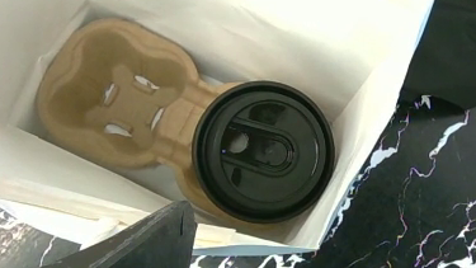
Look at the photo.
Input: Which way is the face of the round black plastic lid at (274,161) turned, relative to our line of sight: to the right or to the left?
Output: to the right
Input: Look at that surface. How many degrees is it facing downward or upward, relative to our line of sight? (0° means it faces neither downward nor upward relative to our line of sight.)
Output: 2° upward
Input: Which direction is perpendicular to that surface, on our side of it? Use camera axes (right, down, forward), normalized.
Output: x=0.10, y=-0.08, z=-0.99
